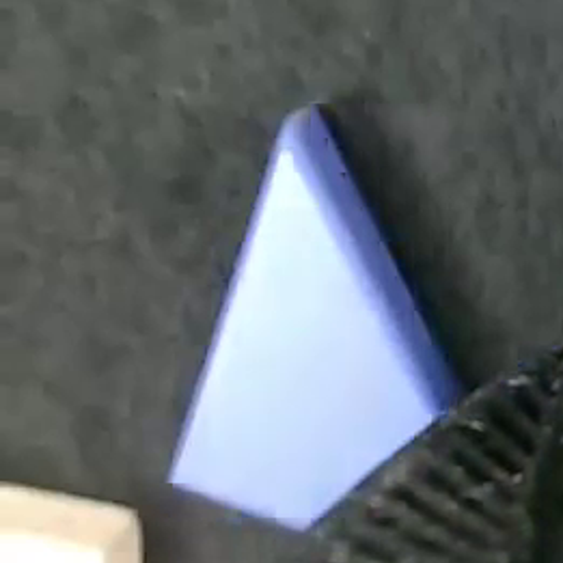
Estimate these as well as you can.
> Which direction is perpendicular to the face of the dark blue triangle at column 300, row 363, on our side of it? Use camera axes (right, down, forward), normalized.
[-0.40, 0.39, -0.83]
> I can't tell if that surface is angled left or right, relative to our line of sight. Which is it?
left
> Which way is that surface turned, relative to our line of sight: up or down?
down
